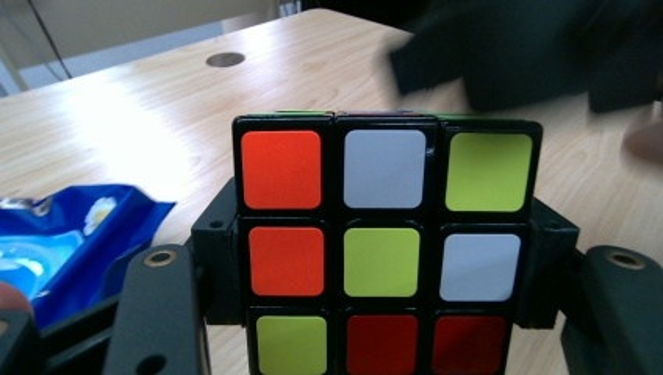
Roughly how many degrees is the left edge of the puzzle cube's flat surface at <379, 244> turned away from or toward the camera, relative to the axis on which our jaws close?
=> Away from the camera by 2°.
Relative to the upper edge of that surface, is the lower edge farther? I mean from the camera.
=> Yes.
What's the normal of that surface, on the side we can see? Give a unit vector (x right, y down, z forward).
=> (-0.03, 0.17, -0.98)
